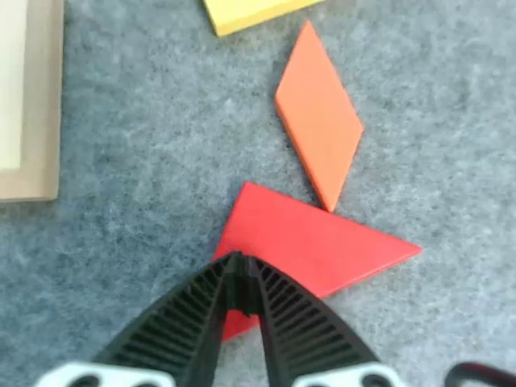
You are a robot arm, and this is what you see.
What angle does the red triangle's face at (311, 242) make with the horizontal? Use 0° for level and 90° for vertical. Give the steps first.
Normal (right, down, forward): [-0.07, -0.17, -0.98]
Up: [-0.01, -0.15, -0.99]
Result: 4°

